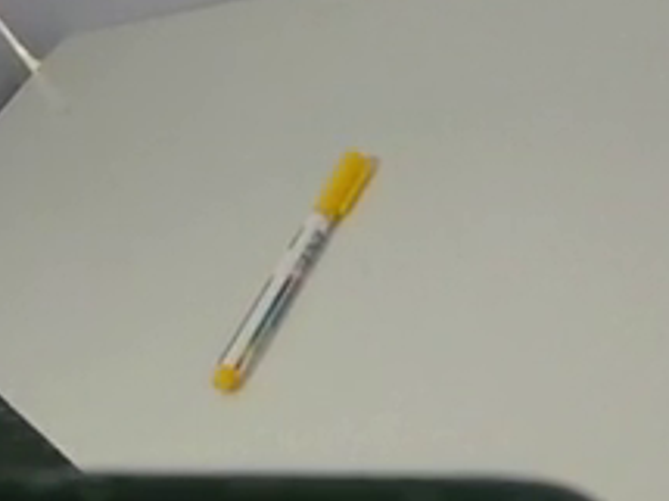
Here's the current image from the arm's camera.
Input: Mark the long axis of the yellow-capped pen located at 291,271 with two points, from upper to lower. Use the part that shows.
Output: 365,153 and 218,388
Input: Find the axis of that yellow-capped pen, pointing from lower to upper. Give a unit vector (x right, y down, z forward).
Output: (0.42, -0.72, 0.56)
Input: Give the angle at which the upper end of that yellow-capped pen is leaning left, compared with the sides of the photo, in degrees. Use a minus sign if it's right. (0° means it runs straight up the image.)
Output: -32
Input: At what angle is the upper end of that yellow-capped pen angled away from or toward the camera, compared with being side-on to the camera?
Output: Away from the camera by 32 degrees
